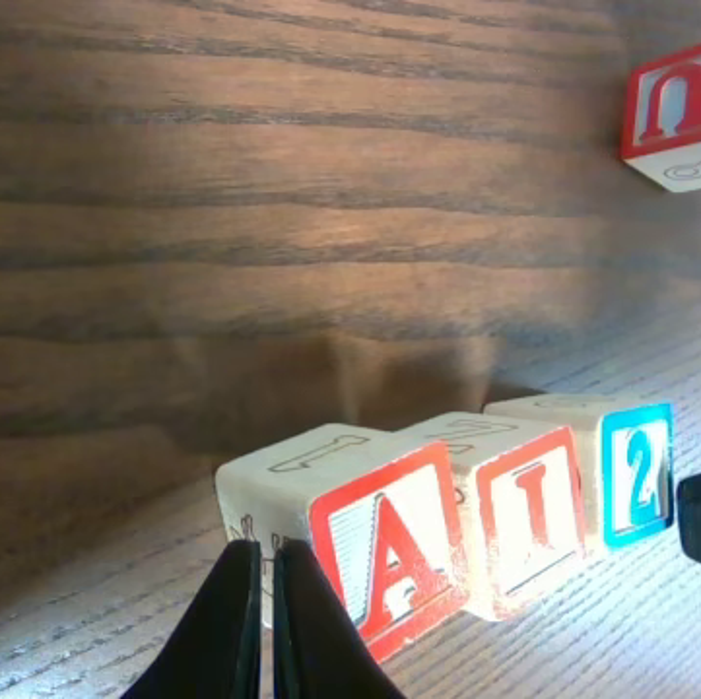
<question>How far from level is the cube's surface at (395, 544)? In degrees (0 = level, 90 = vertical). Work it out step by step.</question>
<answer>Normal (right, down, forward): (0.62, -0.03, -0.78)
Up: (0.63, 0.00, -0.77)
Result: 1°</answer>
